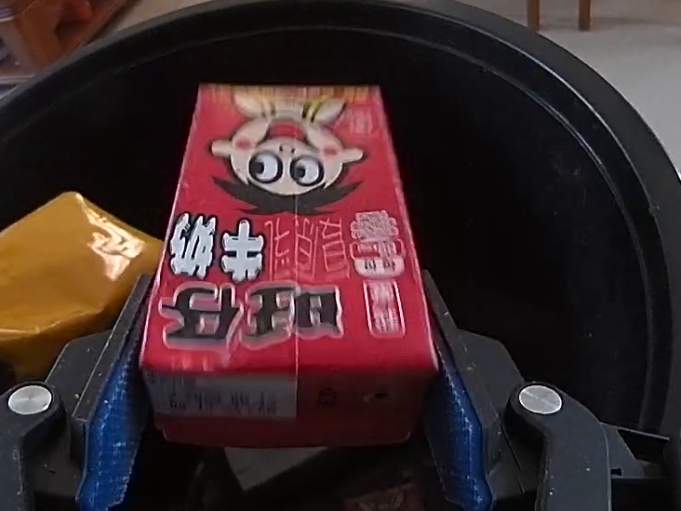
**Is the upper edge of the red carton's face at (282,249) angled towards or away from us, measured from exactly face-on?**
Away

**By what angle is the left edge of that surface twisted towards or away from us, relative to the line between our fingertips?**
1 degree towards

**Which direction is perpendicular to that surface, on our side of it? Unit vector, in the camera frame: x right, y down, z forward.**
(0.10, -0.59, -0.80)

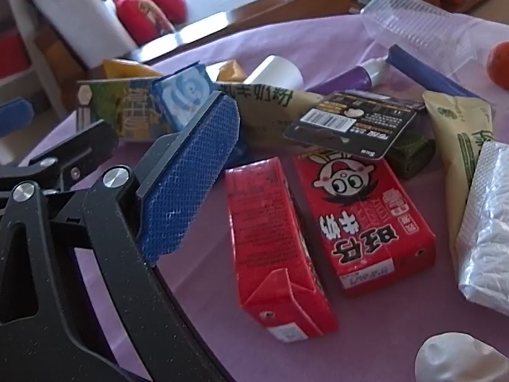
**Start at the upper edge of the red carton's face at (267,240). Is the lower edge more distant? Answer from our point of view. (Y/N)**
N

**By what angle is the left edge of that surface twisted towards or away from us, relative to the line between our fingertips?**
6 degrees away

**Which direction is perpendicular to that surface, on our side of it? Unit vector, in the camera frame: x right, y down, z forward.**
(-0.28, -0.67, -0.69)

